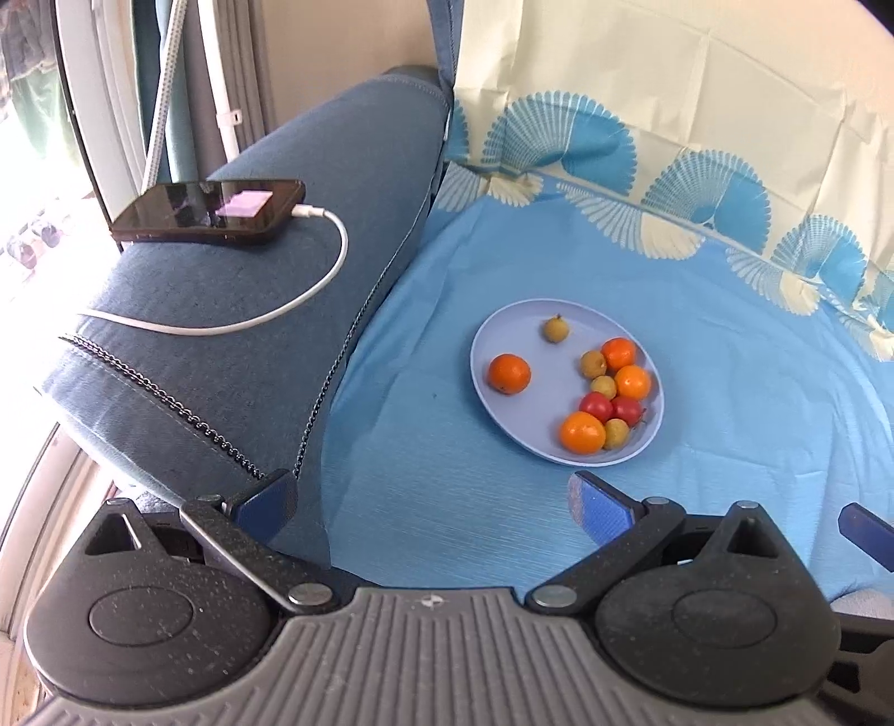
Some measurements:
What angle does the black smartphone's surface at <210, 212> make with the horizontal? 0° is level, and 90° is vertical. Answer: 2°
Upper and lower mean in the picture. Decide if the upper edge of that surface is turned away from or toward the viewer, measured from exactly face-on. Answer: away
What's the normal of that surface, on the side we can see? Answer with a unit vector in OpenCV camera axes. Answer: x=0.11, y=-0.60, z=-0.79
